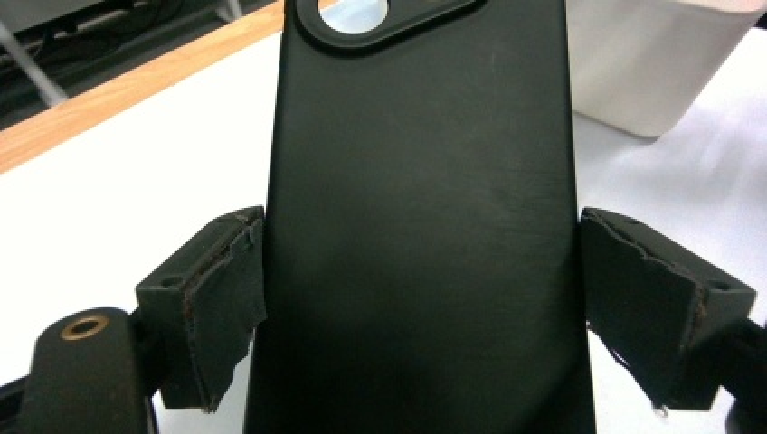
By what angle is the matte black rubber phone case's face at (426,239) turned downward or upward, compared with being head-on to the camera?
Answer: 7° upward.
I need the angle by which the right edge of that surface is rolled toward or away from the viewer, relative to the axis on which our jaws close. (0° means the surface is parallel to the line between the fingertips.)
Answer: 2° away from the viewer.
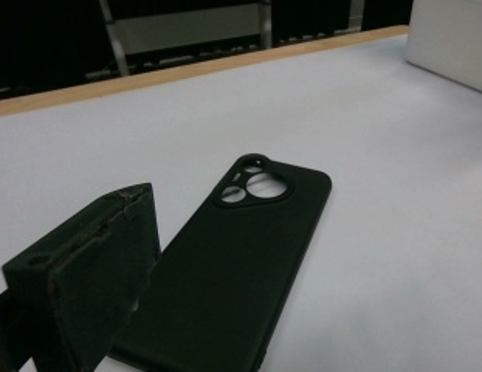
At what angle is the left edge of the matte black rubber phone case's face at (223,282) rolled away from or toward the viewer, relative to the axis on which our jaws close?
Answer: 2° toward the viewer.
